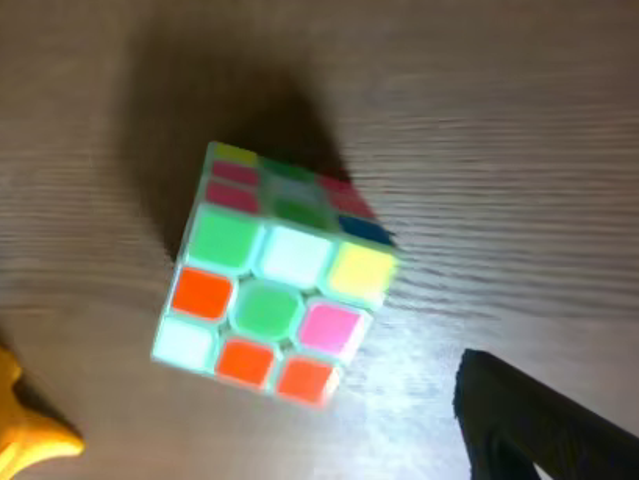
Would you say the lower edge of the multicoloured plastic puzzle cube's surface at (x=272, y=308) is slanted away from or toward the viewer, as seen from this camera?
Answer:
away from the viewer
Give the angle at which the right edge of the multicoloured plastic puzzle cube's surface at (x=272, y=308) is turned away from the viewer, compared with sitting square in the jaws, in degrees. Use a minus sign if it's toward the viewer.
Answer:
-5
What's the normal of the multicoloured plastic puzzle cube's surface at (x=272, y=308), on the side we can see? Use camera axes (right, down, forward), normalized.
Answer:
(0.13, 0.44, -0.89)
